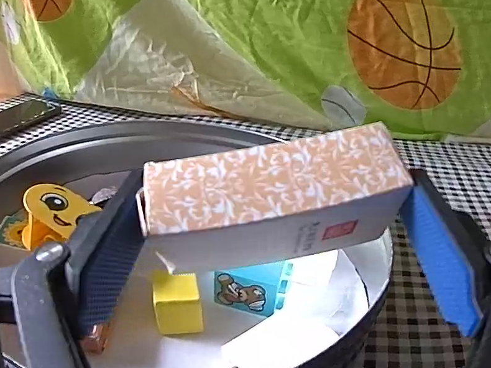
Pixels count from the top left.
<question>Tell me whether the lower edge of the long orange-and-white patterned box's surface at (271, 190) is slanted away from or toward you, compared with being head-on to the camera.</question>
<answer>toward me</answer>
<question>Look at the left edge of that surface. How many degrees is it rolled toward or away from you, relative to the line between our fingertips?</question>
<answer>toward me by 1 deg</answer>
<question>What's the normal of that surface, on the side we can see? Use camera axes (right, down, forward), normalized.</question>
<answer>(-0.03, -0.49, -0.87)</answer>
